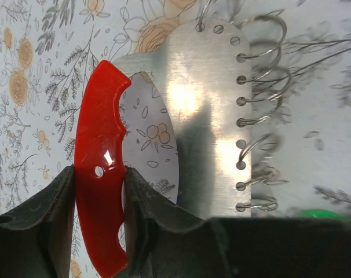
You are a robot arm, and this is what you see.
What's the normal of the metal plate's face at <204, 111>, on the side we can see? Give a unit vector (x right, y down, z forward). x=-0.33, y=0.12, z=-0.94
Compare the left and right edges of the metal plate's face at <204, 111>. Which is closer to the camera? The right edge.
